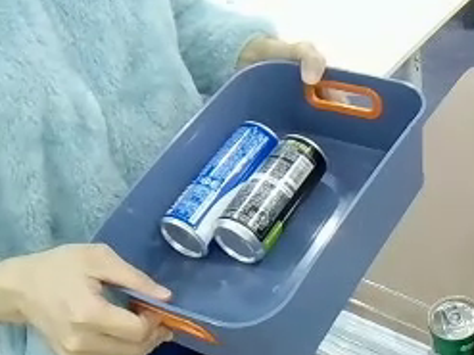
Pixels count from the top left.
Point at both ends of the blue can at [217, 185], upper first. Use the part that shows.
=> [263, 124] and [173, 247]
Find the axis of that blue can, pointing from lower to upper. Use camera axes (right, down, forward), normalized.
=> [0.52, -0.74, 0.43]
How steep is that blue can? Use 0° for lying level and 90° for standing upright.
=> 6 degrees
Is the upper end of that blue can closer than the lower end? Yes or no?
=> No
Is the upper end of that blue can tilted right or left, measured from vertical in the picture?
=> Right
